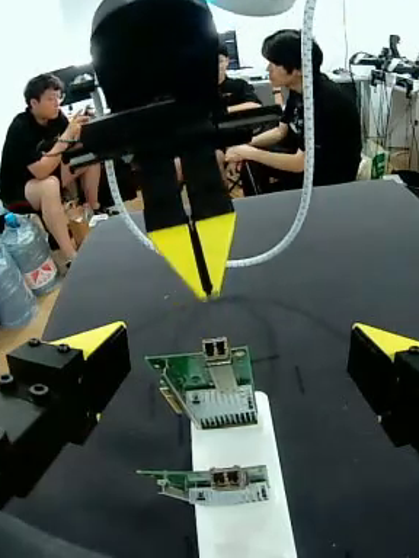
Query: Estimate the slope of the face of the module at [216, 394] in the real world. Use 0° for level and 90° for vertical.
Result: 90 deg
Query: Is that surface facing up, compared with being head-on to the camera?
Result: no
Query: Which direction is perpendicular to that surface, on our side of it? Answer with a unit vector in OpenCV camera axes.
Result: (0.01, 0.68, -0.73)
